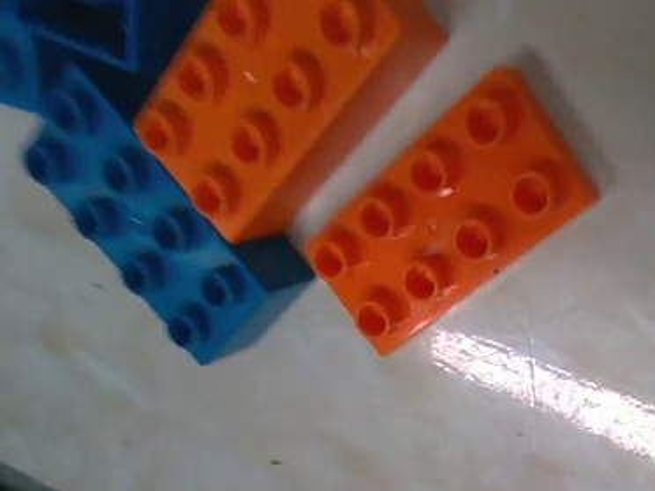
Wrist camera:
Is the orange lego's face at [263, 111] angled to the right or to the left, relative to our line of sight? Left
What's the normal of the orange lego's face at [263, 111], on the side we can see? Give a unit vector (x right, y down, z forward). [-0.57, 0.18, -0.80]
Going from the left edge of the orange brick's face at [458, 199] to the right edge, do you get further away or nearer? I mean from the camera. Nearer
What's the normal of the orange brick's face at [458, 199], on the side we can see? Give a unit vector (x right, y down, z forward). [-0.57, 0.19, -0.80]
